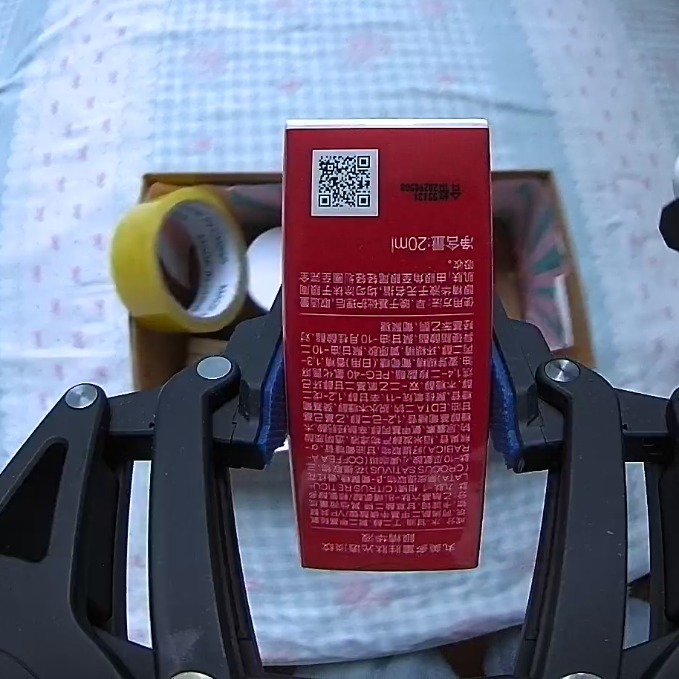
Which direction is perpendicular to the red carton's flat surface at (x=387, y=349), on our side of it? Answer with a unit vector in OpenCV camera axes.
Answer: [-0.10, 0.24, -0.97]
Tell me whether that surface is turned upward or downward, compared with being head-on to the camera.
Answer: down
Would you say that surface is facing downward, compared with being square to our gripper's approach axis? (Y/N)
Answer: N
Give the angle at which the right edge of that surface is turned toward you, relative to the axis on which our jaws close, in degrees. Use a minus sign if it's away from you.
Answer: 0
